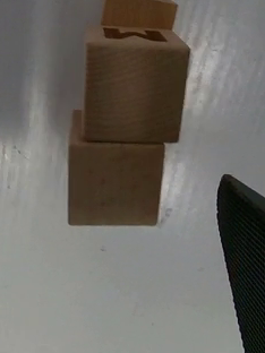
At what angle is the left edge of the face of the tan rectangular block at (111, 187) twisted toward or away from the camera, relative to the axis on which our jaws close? Toward the camera by 3°
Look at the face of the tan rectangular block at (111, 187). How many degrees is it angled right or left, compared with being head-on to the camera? Right by 2°
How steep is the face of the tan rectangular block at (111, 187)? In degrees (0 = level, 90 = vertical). 1°
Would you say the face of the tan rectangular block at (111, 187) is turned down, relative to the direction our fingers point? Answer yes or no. No
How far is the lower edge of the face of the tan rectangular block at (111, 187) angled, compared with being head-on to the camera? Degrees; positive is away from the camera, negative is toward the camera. 30
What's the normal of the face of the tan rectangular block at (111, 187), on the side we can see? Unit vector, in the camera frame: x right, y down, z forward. (0.07, 0.48, -0.87)
